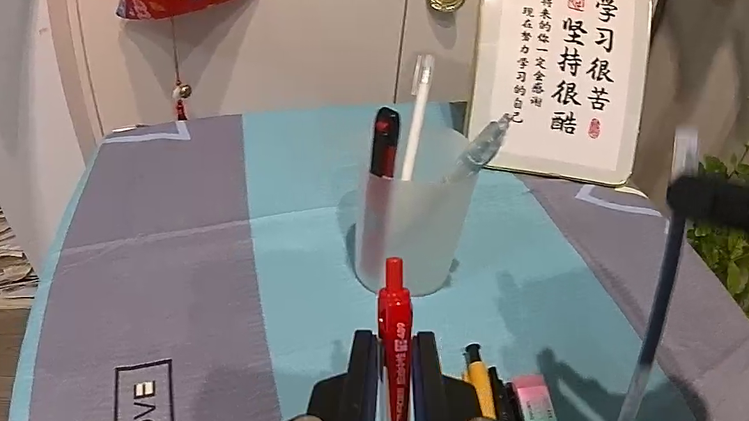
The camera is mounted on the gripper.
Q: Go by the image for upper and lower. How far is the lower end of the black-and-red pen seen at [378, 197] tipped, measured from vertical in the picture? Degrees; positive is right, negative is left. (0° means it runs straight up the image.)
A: -7
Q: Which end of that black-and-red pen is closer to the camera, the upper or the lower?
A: Upper.
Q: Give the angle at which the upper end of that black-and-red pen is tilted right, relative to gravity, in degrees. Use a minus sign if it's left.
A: 1
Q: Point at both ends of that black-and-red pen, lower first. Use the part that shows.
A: [367, 287] and [389, 107]
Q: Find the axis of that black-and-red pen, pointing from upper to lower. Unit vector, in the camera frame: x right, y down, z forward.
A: (-0.09, 0.74, 0.66)
